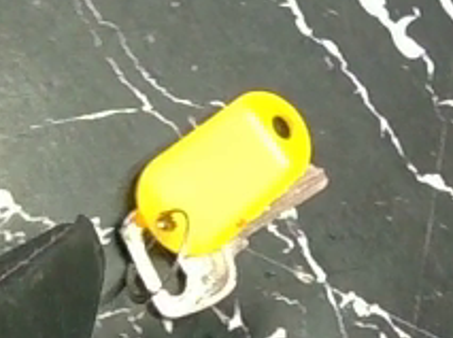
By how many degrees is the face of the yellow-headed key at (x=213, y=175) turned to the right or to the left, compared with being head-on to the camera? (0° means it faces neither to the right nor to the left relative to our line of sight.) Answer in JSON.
{"direction": "right", "degrees": 27}
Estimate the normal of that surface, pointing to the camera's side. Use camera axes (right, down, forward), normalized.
x=0.46, y=-0.24, z=-0.85
